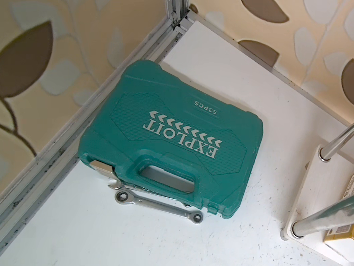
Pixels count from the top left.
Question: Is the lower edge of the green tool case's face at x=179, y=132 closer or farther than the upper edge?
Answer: closer

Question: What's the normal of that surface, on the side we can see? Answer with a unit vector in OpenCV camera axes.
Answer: (-0.05, -0.48, -0.88)

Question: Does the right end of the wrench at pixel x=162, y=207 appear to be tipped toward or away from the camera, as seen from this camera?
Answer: toward

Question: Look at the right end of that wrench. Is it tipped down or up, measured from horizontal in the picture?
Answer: down

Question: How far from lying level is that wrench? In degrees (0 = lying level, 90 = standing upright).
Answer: 0 degrees

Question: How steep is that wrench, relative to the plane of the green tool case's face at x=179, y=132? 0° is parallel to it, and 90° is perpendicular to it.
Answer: 1 degree

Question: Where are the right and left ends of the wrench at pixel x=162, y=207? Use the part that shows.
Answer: x=202, y=218 and x=115, y=193

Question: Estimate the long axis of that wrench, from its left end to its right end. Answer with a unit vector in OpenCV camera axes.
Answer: (0.93, 0.31, -0.21)

